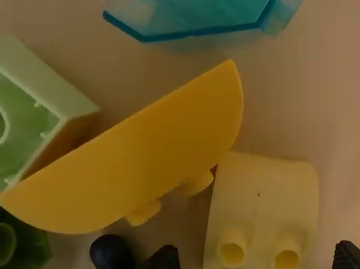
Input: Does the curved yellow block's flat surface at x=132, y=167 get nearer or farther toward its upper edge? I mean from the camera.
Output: Nearer.
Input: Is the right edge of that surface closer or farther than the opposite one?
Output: Closer.
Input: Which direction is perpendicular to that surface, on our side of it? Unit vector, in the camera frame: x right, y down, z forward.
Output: x=-0.14, y=0.20, z=-0.97
